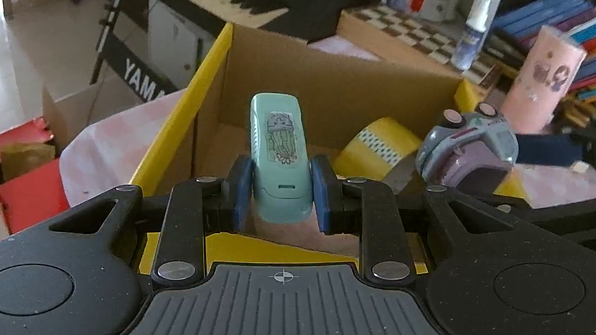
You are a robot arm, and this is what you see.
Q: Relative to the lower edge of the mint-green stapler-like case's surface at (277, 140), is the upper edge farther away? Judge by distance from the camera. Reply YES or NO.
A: YES
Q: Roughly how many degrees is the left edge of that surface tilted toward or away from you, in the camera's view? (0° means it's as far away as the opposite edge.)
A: 4 deg toward
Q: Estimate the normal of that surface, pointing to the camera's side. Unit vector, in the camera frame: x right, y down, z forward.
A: (0.08, -0.64, -0.76)
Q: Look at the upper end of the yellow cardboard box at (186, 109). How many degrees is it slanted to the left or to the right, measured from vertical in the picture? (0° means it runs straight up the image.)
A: 29 deg right
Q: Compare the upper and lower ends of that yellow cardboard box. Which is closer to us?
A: lower
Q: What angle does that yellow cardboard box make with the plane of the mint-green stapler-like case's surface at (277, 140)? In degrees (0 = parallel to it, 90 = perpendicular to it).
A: 4 deg
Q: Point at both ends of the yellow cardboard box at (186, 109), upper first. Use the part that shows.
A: (234, 25) and (141, 194)
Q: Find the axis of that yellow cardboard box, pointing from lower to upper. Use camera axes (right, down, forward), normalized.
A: (0.08, -0.70, 0.71)
